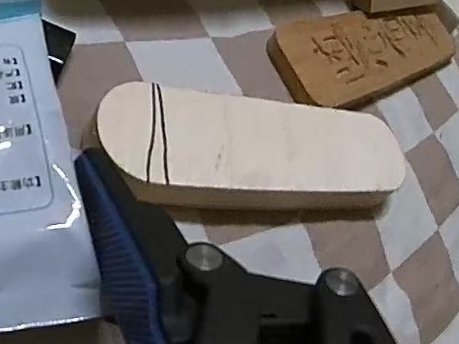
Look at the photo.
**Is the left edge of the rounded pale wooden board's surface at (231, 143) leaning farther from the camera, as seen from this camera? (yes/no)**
No.

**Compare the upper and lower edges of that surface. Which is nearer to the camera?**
The lower edge.

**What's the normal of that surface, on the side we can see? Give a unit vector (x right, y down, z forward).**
[0.54, -0.40, -0.74]

